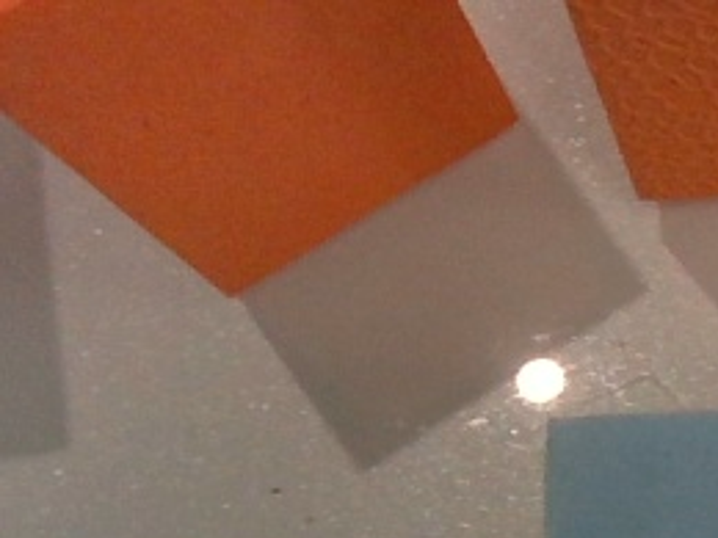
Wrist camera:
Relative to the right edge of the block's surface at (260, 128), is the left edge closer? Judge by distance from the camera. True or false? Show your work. Normal (right, down, forward): (0.44, 0.71, -0.55)
Result: true
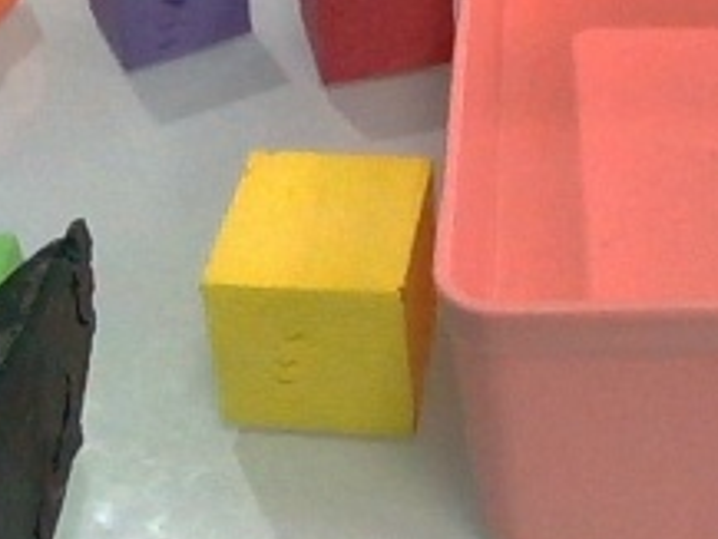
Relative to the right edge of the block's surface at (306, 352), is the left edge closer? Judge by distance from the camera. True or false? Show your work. Normal (right, down, forward): (-0.15, 0.70, -0.70)
Result: false
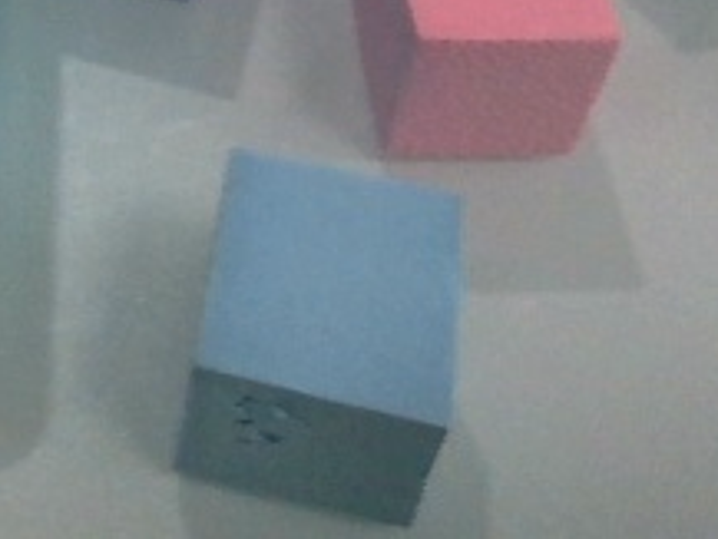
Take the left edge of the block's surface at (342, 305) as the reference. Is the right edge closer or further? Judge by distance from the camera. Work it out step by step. Normal (right, down, forward): (0.16, -0.47, -0.87)
Result: further
